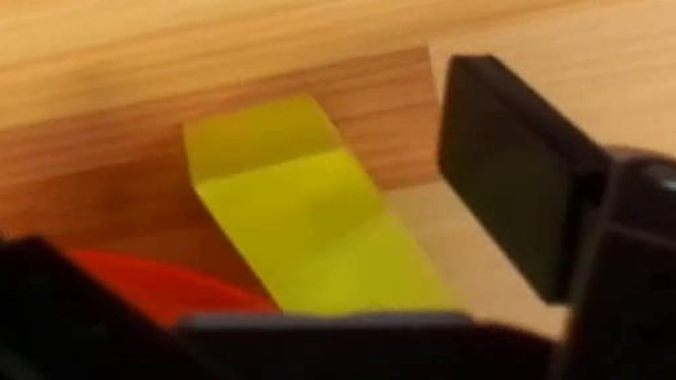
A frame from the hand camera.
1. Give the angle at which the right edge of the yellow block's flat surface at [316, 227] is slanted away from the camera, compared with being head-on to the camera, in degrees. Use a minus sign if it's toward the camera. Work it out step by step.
Normal (right, down, forward): [0.15, 0.23, -0.96]
Result: 8
